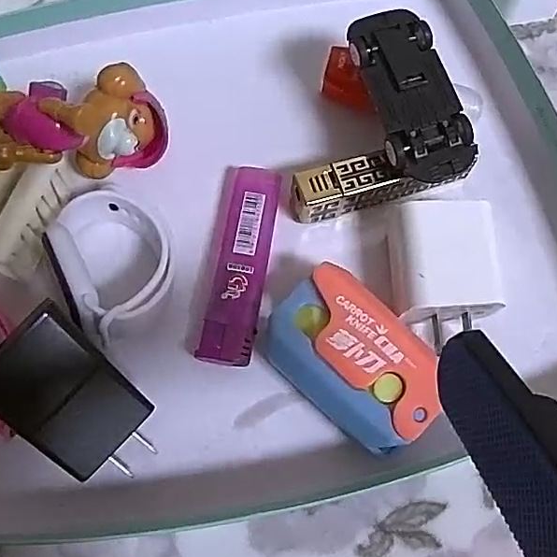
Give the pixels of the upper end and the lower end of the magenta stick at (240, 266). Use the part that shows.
(256, 167) and (222, 364)
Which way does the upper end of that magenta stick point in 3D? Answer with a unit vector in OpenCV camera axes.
x=0.14, y=-0.94, z=0.30
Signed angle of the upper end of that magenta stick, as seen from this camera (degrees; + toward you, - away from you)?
-19
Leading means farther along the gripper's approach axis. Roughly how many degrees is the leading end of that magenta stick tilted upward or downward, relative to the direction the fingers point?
Up by 48 degrees
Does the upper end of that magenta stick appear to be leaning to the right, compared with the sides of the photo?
Yes
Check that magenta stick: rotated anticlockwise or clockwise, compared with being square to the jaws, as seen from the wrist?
Clockwise
